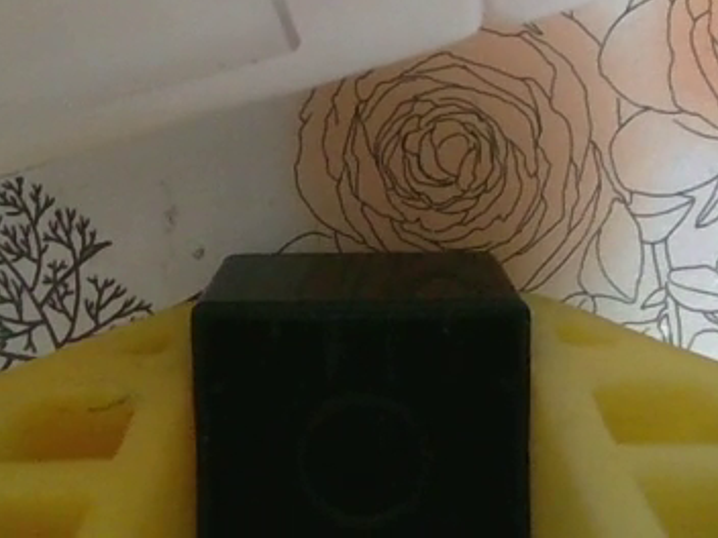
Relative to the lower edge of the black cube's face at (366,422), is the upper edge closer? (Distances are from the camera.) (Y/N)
Y

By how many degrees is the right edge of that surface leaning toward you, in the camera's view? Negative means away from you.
1

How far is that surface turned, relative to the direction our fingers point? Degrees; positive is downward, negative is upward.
-23

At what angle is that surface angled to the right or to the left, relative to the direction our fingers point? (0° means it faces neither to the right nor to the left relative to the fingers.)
2 deg left.

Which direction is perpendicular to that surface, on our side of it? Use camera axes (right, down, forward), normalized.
[-0.03, 0.32, -0.95]

